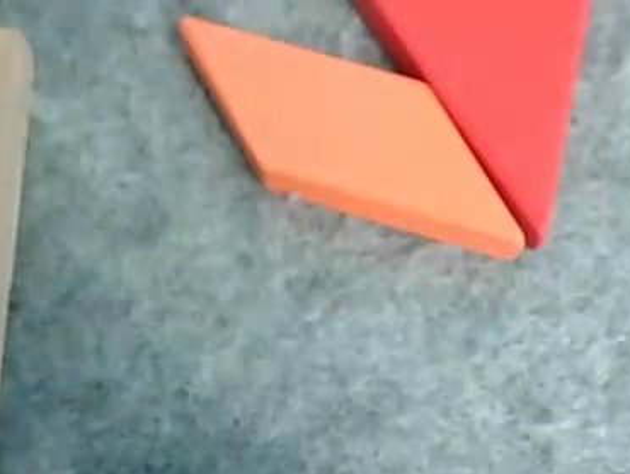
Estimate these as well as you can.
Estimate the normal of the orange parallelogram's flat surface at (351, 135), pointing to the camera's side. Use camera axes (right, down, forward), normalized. [-0.01, -0.37, -0.93]
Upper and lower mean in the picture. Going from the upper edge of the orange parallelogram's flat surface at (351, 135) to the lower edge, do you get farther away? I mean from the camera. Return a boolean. False
